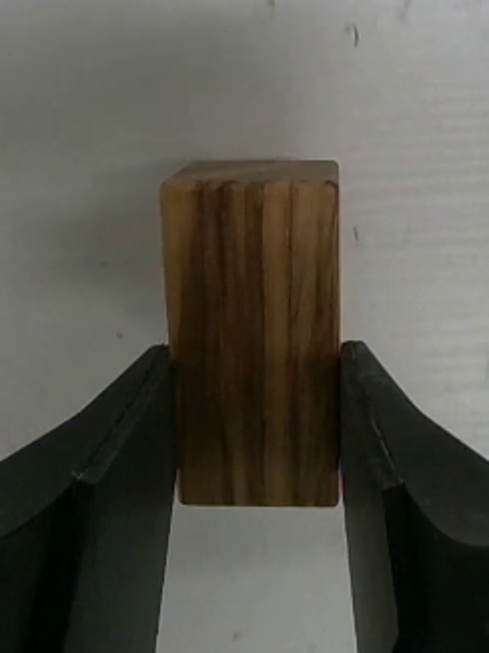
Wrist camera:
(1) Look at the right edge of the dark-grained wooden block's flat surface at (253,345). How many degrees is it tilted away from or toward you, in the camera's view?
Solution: Toward me by 3 deg.
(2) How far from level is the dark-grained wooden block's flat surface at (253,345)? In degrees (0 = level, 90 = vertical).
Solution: 7 deg.
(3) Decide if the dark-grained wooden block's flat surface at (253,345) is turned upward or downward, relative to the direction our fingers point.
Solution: Upward.
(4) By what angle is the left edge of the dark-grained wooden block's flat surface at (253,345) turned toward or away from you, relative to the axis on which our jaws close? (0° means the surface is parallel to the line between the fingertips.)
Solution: Away from me by 1 deg.
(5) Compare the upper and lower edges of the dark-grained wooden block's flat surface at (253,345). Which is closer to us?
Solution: The upper edge.
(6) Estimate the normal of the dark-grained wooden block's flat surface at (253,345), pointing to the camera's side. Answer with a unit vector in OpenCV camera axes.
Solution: [-0.07, 0.27, -0.96]
